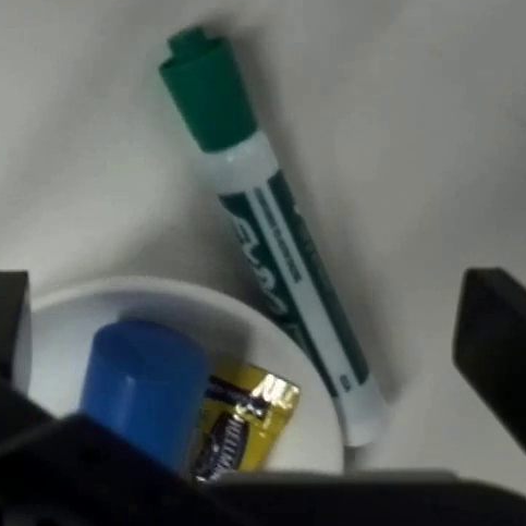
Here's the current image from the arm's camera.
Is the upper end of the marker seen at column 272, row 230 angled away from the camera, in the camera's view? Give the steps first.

Ends: upper column 178, row 33; lower column 373, row 441
Axis, lower to upper (right, down, forward): x=-0.38, y=-0.80, z=-0.47
Result: No.

